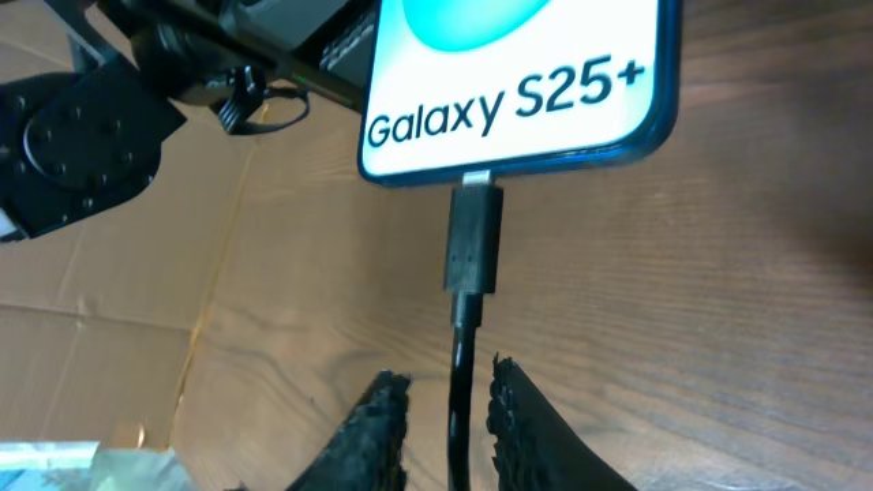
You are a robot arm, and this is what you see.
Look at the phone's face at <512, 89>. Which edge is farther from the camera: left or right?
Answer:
The left edge.
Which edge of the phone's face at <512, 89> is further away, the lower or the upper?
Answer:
The upper edge.
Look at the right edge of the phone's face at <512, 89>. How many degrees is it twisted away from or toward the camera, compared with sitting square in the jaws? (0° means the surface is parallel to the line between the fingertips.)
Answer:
Toward the camera by 38 deg.
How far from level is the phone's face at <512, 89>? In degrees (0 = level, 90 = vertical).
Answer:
13 deg.
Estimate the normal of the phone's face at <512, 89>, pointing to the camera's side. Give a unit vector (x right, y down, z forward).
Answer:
(-0.61, -0.14, -0.78)
